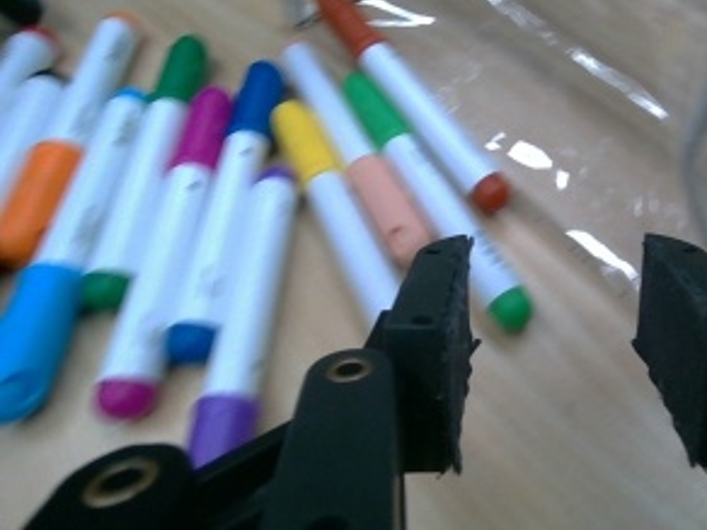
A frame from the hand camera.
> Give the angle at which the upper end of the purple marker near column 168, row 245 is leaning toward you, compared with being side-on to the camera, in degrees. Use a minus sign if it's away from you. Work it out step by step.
Ends: upper column 216, row 88; lower column 116, row 417
Axis, lower to upper (right, down, forward): x=0.05, y=-0.85, z=0.52
Result: -34
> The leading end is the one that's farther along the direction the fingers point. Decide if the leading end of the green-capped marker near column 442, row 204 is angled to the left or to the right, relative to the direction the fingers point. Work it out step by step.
Ends: upper column 349, row 75; lower column 529, row 324
Axis, lower to upper (right, down, forward): x=-0.44, y=-0.76, z=0.48
Fingers: x=0.27, y=-0.35, z=0.90
Result: to the left
